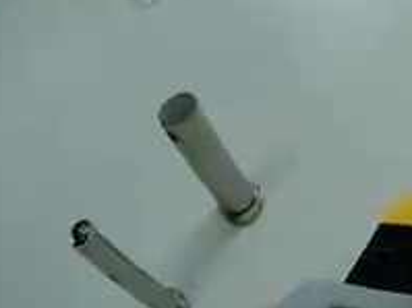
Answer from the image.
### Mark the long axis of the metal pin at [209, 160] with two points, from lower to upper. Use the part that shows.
[255, 219] and [169, 98]

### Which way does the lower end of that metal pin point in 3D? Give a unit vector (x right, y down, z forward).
(0.46, 0.63, 0.63)

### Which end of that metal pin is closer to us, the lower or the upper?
upper

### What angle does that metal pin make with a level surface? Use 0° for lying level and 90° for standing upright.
88°

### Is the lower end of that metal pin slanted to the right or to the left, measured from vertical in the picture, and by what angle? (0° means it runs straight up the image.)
35° right

